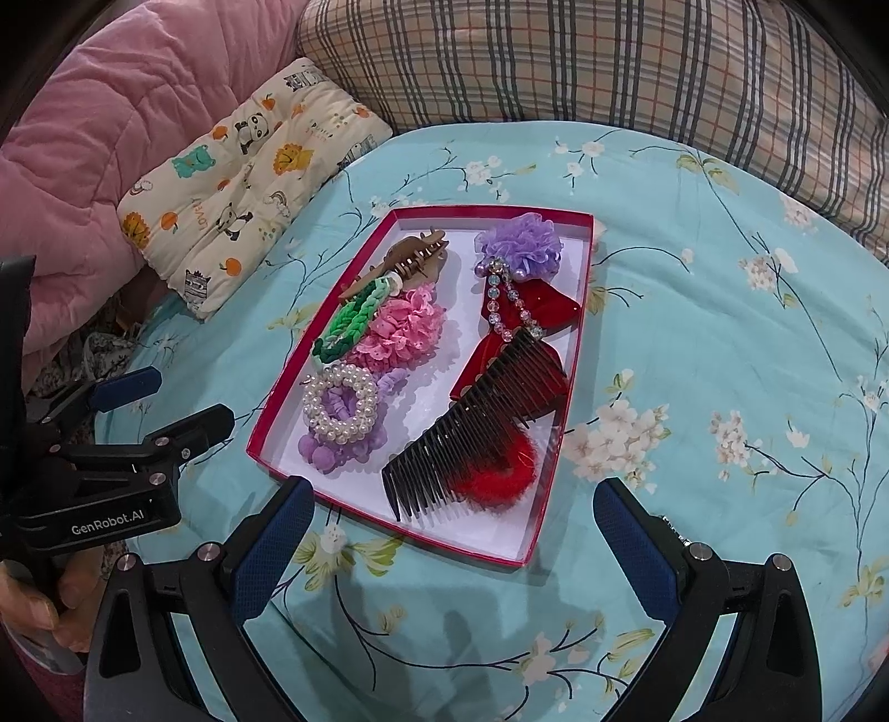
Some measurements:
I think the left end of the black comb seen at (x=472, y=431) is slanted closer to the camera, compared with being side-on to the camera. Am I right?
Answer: No.
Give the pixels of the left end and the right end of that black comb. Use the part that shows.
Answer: (x=388, y=511) and (x=553, y=349)
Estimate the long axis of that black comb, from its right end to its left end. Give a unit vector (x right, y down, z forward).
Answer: x=-0.68, y=0.72, z=0.15
